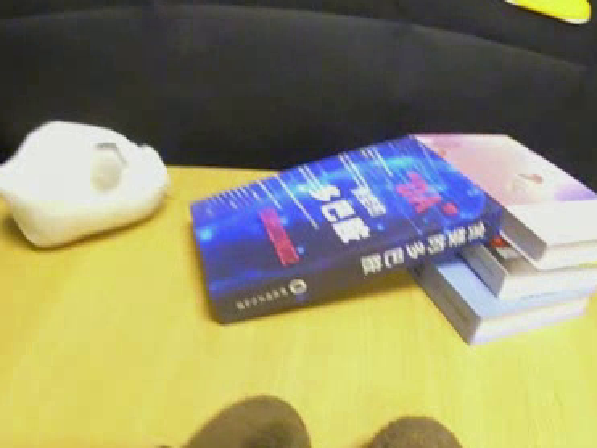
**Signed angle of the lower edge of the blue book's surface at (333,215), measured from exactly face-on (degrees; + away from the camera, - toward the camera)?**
-54

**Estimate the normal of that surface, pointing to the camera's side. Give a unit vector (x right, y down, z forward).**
x=-0.22, y=-0.78, z=-0.58

